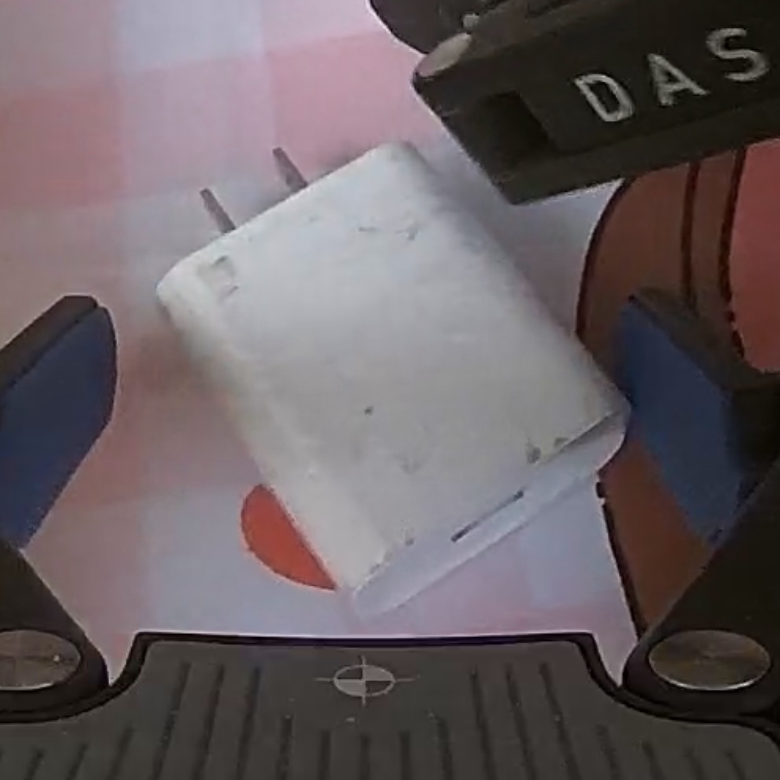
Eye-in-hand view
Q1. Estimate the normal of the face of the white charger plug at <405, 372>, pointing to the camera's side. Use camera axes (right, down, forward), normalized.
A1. x=-0.05, y=-0.33, z=-0.94

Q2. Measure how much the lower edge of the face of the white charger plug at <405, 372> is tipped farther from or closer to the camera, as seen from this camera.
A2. 20 deg closer.

